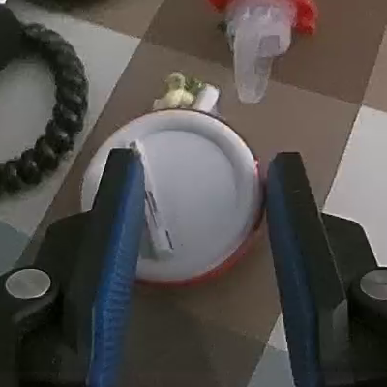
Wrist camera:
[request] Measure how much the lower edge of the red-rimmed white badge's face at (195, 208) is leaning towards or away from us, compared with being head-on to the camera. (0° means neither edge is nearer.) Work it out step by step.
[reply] Normal (right, down, forward): x=-0.14, y=-0.17, z=-0.97
Result: 9° towards
